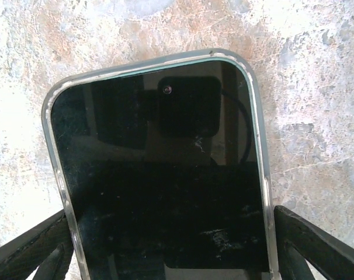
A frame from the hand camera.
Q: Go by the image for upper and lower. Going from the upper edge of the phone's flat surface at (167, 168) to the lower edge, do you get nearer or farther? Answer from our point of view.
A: farther
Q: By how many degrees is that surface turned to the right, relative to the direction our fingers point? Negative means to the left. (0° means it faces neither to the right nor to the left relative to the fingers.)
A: 0
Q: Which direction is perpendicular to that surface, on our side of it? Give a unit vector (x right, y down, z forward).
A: x=0.03, y=0.15, z=-0.99
